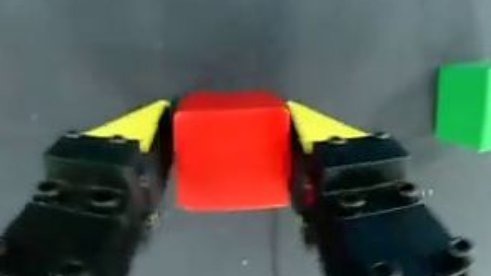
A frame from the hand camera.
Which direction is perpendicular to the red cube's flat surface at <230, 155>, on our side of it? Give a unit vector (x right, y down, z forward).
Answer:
x=0.07, y=0.29, z=-0.95
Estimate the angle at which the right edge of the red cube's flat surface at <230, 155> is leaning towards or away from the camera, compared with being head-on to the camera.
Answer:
away by 2 degrees
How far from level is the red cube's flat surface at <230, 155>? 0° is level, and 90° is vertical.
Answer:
3 degrees
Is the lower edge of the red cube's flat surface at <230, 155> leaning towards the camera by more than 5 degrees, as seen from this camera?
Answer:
no
